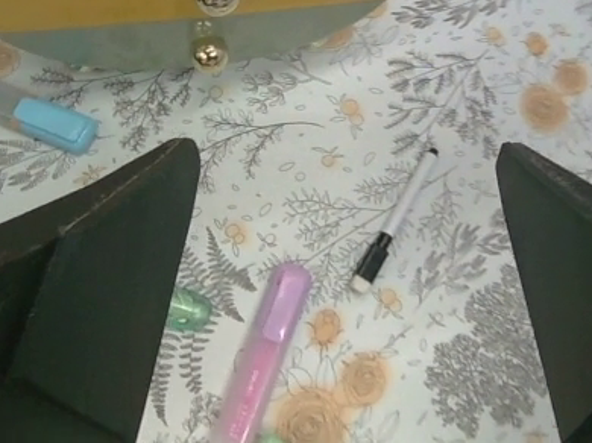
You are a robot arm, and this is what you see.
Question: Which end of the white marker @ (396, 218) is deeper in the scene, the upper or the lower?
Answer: The upper end.

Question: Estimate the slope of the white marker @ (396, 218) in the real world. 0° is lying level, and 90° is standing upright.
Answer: 2°.

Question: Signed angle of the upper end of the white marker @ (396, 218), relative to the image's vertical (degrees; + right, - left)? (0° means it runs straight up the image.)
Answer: 29

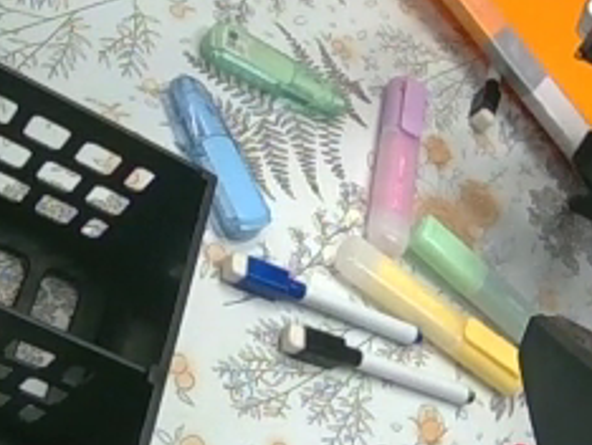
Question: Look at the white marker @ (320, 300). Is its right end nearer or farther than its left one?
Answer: Farther.

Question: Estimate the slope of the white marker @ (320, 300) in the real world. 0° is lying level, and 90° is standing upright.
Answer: 2°.

